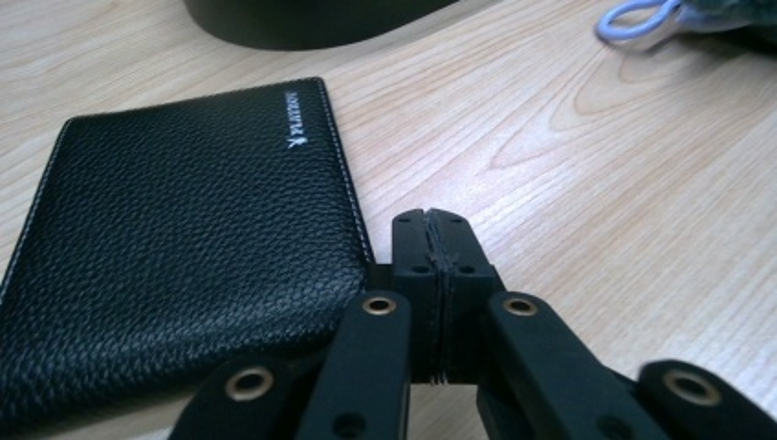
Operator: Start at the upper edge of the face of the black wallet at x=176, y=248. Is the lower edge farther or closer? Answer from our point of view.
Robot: Closer.
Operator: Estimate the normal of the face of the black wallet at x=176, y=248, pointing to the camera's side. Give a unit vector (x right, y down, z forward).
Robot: (-0.02, -0.58, -0.82)
